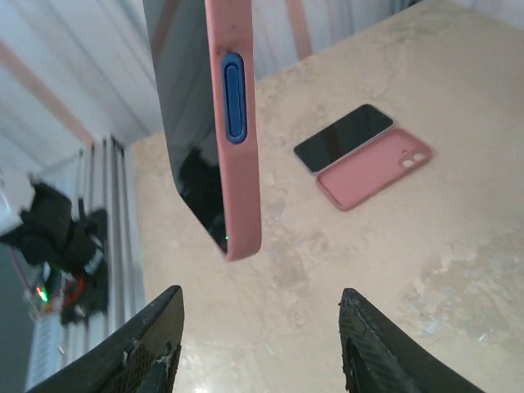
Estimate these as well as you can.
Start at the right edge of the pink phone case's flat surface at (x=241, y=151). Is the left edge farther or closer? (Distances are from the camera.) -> closer
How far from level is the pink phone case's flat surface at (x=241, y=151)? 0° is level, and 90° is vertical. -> 74 degrees
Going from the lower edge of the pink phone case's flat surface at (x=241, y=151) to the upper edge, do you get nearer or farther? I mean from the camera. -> nearer
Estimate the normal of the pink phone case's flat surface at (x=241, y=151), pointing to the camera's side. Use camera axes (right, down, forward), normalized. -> (0.41, 0.40, -0.82)
